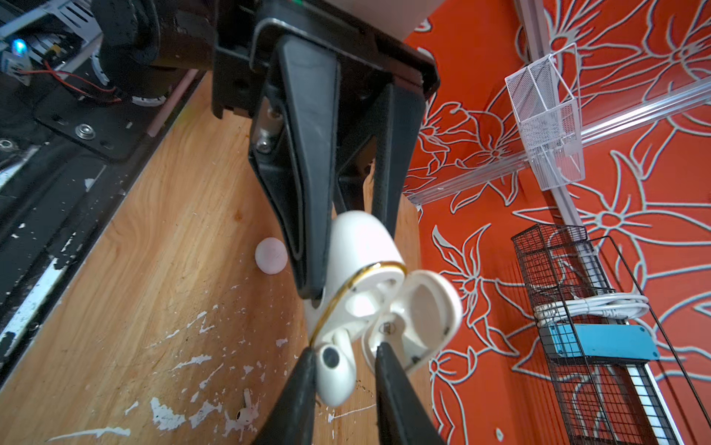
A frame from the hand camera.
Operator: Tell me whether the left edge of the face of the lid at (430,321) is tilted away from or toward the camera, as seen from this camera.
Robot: Away
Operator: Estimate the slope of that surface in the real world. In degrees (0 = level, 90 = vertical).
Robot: 75°
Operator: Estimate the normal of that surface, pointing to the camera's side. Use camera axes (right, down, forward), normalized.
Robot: [-0.79, -0.04, -0.61]
